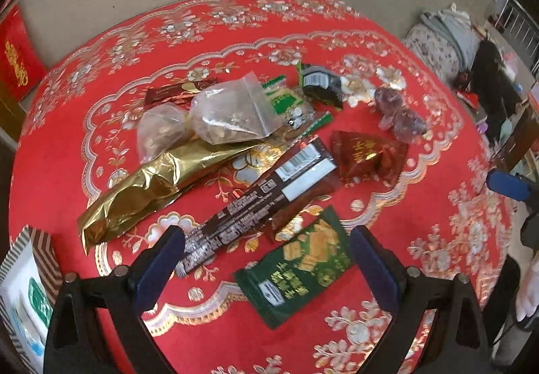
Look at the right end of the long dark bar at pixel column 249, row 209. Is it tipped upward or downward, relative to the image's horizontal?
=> Up.
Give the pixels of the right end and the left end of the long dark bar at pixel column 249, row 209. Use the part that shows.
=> column 325, row 147 and column 172, row 269
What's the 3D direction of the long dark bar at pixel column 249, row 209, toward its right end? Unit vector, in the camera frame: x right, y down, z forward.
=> x=0.77, y=-0.63, z=0.00
